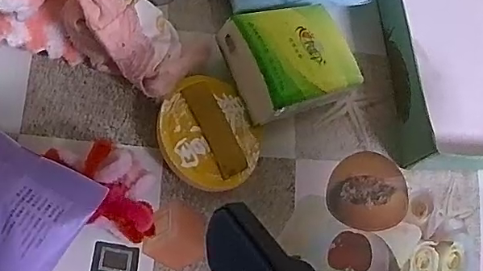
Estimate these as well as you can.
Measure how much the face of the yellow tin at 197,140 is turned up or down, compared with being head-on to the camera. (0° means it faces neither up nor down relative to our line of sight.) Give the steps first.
Normal (right, down, forward): x=0.31, y=-0.29, z=-0.91
Result: 17° up.
